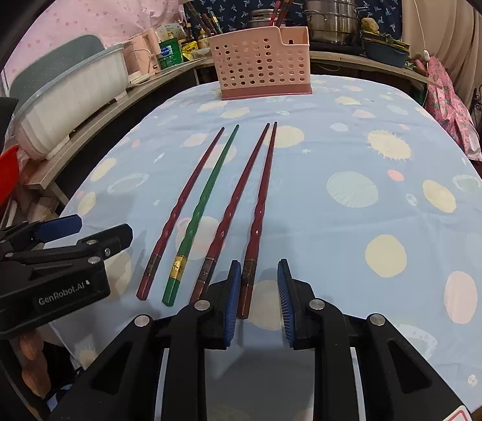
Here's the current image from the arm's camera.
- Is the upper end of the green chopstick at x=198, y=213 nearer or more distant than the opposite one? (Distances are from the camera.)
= More distant.
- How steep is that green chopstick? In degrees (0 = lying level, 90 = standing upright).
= 1°.
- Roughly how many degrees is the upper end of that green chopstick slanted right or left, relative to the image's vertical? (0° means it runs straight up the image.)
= Right by 22°.
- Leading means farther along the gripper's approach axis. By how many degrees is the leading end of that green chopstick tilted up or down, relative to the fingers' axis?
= Up by 38°.
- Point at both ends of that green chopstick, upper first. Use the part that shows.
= x=238, y=124 and x=166, y=306
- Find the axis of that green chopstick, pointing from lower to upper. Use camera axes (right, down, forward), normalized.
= (0.20, -0.77, 0.60)
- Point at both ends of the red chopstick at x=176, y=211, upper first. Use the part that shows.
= x=223, y=127 and x=140, y=299
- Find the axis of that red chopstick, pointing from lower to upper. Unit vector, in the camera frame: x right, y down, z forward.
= (0.22, -0.77, 0.60)
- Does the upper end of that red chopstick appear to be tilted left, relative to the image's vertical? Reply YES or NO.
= NO
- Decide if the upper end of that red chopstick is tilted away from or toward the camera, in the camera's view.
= Away.
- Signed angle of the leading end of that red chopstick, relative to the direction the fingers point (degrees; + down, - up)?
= -39
